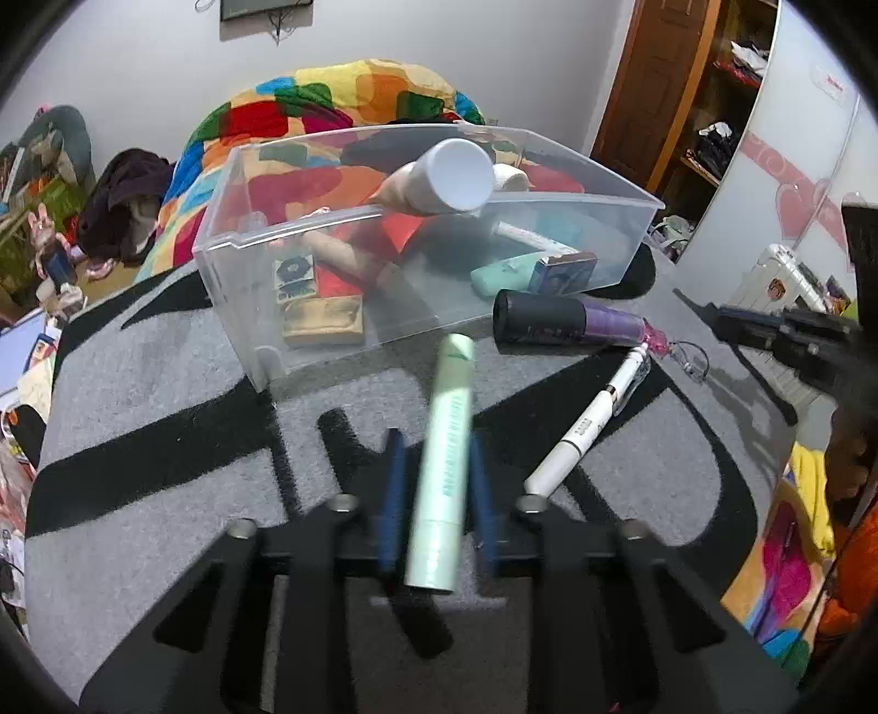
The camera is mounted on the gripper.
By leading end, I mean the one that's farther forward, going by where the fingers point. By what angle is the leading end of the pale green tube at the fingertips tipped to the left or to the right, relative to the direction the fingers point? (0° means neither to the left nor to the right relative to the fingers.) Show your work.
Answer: Ends: upper (457, 334); lower (429, 589)
Axis, lower to upper (right, down, forward): (0.11, -0.72, 0.69)
Fingers: (-0.01, -0.27, 0.96)
Result: Right by 7 degrees.
